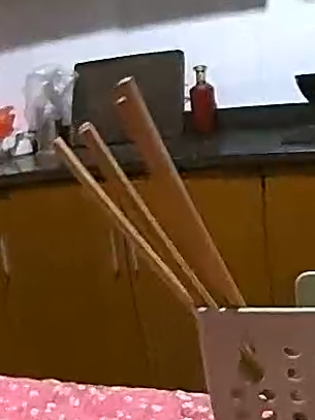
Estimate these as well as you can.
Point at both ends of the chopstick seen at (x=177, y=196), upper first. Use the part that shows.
(x=122, y=80) and (x=236, y=310)

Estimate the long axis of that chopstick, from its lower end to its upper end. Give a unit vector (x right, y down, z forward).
x=-0.44, y=-0.82, z=-0.37

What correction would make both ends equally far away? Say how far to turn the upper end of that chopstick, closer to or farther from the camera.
Turn it 22 deg farther from the camera

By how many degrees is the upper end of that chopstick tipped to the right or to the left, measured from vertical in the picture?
26 deg to the left

